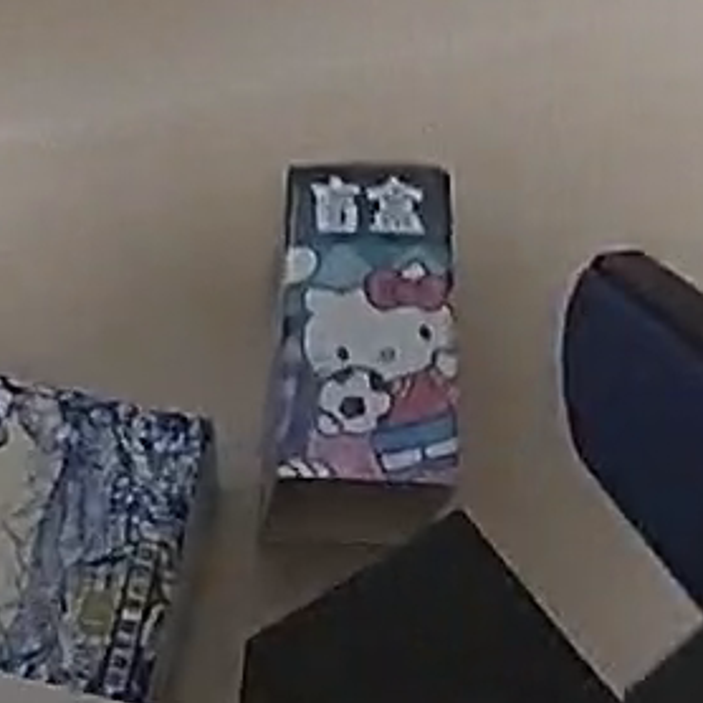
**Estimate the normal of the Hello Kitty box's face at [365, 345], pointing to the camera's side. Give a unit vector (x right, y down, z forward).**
[0.10, -0.45, -0.89]

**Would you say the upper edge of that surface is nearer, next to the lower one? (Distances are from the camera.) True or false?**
False.

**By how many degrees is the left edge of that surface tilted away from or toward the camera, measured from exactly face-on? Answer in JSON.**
{"direction": "toward", "degrees": 7}

